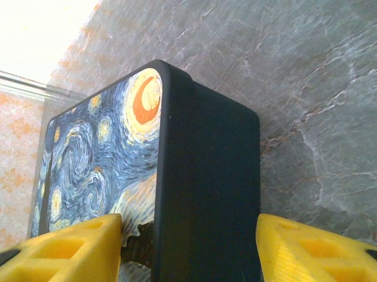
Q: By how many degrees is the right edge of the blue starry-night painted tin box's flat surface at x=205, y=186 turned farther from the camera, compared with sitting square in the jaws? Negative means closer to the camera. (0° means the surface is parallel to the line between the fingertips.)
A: 48
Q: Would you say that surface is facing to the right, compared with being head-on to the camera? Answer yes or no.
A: Yes.
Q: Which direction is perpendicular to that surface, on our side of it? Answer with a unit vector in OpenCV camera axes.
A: x=0.73, y=-0.13, z=-0.67
